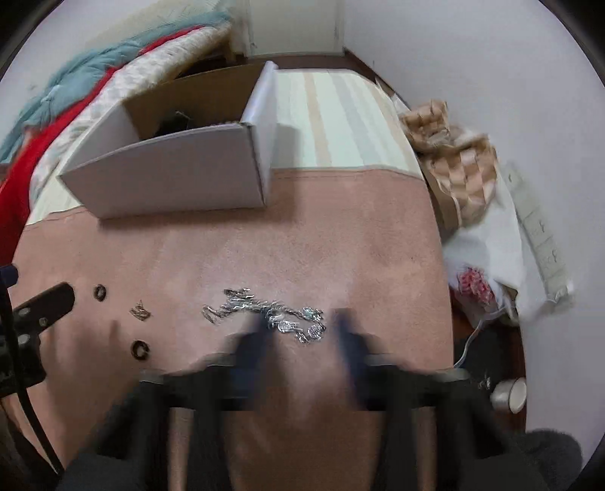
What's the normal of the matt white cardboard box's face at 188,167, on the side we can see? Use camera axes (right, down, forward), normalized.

x=0.00, y=0.88, z=-0.48

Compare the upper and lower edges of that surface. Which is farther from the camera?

lower

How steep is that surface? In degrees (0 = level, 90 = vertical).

90°

